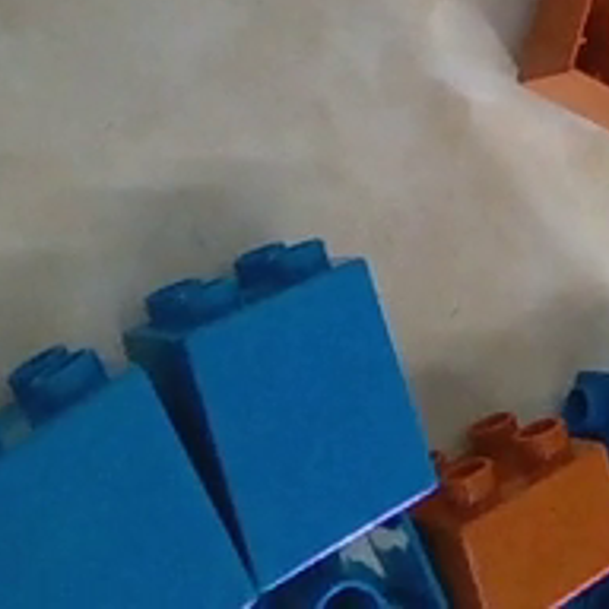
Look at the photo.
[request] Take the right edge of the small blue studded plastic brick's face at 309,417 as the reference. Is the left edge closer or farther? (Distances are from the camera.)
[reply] Closer.
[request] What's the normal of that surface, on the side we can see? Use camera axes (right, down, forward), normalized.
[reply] x=0.40, y=-0.01, z=-0.92
